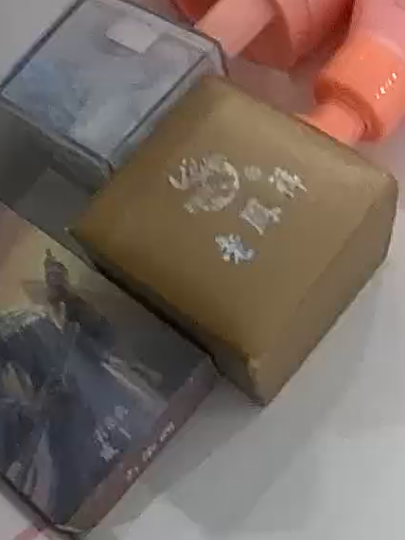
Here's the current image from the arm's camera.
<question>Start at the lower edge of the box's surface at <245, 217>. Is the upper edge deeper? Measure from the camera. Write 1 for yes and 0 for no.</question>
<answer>1</answer>
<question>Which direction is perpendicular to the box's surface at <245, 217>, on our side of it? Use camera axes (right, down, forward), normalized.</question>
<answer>x=-0.16, y=-0.36, z=-0.92</answer>
